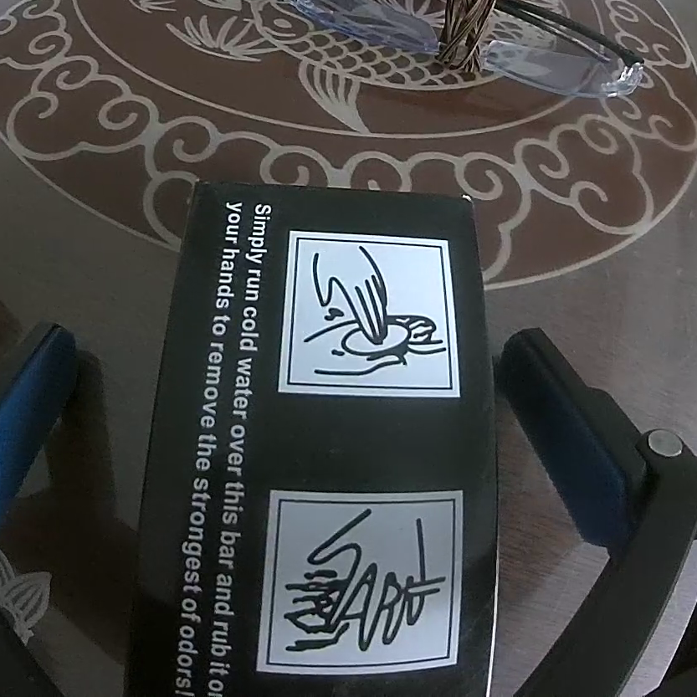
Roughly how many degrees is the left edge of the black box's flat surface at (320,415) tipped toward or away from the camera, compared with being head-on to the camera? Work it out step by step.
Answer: Normal (right, down, forward): (0.12, -0.35, -0.93)
Result: toward the camera by 5 degrees
